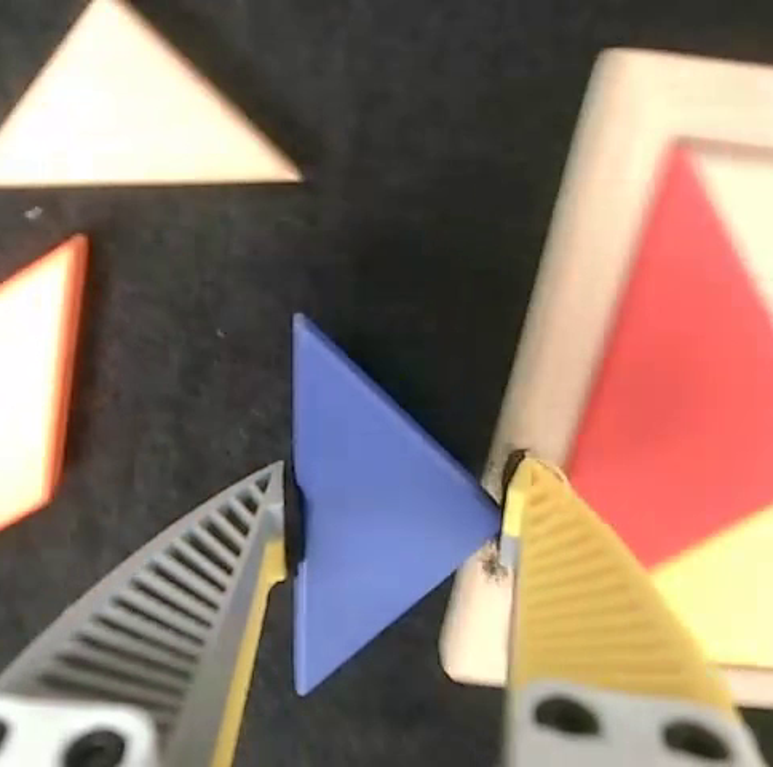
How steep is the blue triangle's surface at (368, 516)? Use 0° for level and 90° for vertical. 7 degrees
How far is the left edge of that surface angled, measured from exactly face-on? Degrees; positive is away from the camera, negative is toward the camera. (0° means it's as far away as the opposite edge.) 0
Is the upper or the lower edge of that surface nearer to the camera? the upper edge
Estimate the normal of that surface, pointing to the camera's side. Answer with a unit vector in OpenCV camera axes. [0.02, 0.37, -0.93]
